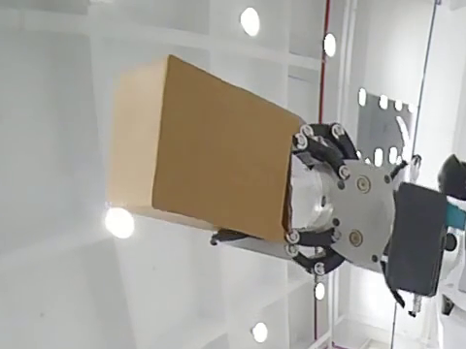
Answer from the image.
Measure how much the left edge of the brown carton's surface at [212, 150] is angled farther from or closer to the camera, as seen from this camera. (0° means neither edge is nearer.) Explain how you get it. Normal (right, down, forward): (0.49, -0.03, -0.87)
Result: Closer by 28 degrees.
